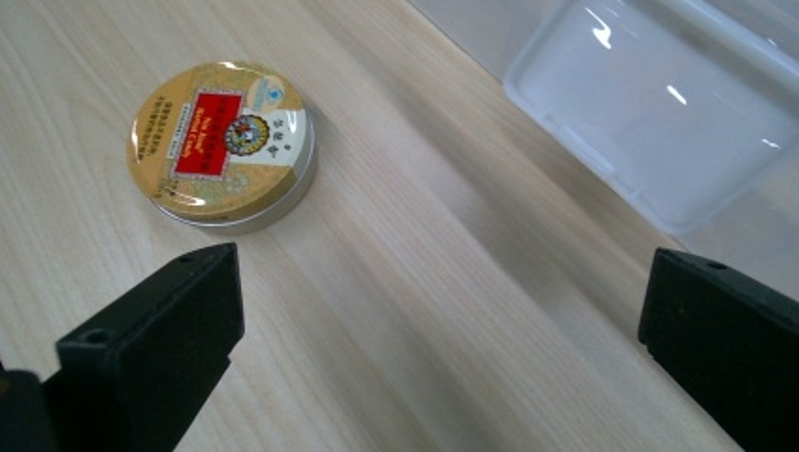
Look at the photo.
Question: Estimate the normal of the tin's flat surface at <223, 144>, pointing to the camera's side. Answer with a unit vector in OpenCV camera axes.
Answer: x=-0.02, y=-0.35, z=-0.94

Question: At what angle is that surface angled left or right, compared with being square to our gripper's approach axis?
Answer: left by 2°

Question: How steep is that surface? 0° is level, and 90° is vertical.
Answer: 0°

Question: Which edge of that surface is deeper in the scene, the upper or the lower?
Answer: upper

